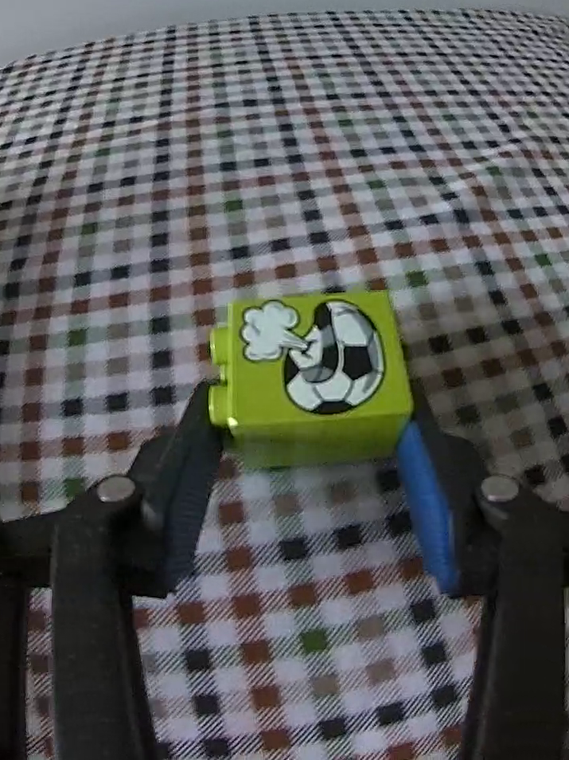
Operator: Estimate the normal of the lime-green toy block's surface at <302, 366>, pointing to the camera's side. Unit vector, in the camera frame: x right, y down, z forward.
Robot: [-0.04, -0.43, -0.90]
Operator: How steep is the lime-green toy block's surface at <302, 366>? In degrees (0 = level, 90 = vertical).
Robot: 3°.
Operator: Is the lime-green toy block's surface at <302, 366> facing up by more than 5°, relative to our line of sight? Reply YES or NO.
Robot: YES
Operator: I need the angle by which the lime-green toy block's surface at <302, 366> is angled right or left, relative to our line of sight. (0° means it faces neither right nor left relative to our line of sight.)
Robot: Left by 1°.
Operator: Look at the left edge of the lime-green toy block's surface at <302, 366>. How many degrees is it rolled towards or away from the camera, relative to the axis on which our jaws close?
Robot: Away from the camera by 1°.
